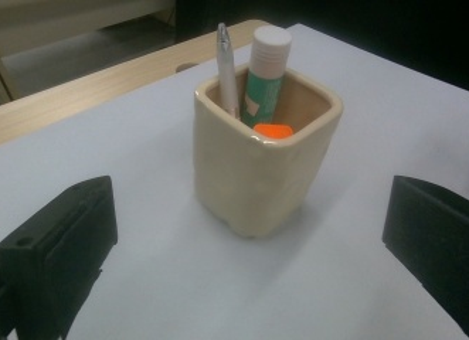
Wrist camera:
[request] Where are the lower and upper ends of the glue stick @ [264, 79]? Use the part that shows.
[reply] [254, 127] and [275, 26]
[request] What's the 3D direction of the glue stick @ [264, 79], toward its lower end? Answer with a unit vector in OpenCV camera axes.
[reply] (-0.10, 0.62, 0.78)
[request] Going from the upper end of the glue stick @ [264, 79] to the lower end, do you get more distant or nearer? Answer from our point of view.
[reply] More distant
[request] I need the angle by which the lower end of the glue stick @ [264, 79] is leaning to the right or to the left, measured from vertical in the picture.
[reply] To the left by 12 degrees
